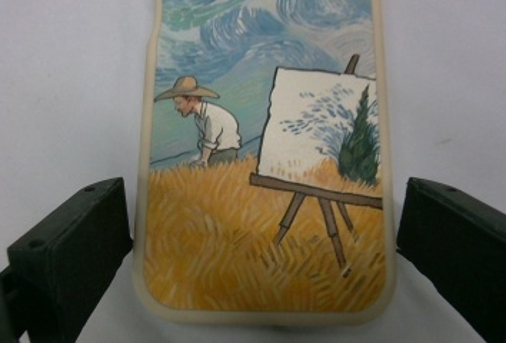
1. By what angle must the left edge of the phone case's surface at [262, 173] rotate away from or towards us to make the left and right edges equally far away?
turn it away from us by 5°
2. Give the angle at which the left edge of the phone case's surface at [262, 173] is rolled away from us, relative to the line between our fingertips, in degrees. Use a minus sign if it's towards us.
0
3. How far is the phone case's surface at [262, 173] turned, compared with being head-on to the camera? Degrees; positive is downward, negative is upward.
-8
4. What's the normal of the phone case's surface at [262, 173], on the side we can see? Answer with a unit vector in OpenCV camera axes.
x=0.07, y=-0.15, z=-0.99
